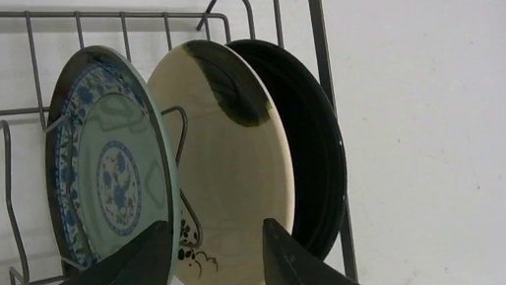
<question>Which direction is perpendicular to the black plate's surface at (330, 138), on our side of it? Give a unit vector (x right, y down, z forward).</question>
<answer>(-0.56, 0.07, -0.83)</answer>
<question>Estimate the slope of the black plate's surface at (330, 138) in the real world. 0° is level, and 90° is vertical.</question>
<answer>60°.</answer>
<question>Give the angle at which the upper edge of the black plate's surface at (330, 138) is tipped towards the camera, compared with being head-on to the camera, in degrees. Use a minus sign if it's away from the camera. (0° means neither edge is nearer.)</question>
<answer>3</answer>
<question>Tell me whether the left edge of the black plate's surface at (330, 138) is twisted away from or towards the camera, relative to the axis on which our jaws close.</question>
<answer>Away from the camera.</answer>
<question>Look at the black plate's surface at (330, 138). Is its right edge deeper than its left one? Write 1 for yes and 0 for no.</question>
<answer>0</answer>
